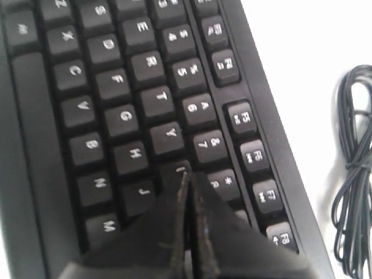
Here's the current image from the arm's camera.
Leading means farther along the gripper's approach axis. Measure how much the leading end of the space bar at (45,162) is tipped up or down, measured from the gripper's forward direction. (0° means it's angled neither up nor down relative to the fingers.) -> Up by 59°
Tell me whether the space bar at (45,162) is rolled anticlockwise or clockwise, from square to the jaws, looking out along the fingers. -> Anticlockwise
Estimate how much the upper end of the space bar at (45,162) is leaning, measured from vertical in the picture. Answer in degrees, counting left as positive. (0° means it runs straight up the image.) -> 11
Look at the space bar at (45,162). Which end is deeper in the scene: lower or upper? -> Upper
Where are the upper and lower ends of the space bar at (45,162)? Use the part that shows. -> (24,53) and (65,274)
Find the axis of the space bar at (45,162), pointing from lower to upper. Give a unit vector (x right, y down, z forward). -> [-0.27, -0.95, 0.14]
